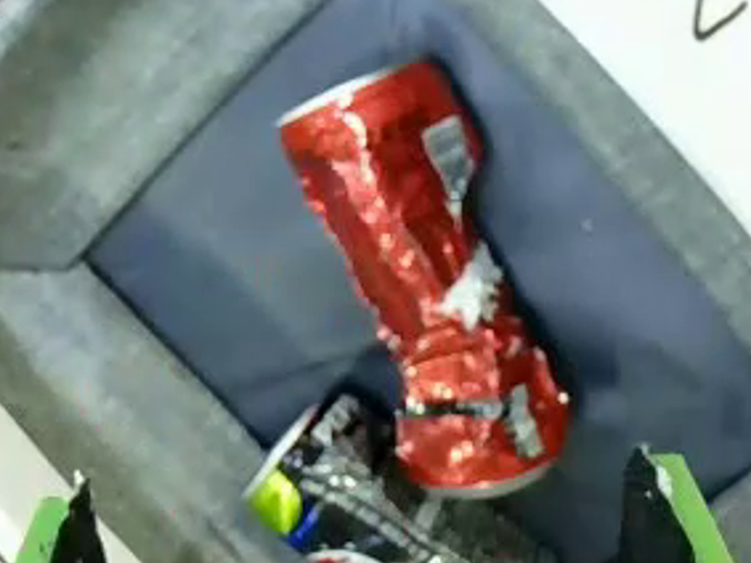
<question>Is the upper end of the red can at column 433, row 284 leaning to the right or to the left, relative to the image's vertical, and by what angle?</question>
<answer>To the left by 20°.</answer>
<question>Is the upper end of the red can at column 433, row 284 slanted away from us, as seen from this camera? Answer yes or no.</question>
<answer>No.</answer>
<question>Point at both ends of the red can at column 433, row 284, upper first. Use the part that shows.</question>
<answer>column 357, row 79 and column 506, row 491</answer>
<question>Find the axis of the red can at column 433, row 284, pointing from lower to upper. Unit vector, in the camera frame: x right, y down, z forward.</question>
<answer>[-0.35, -0.92, -0.19]</answer>
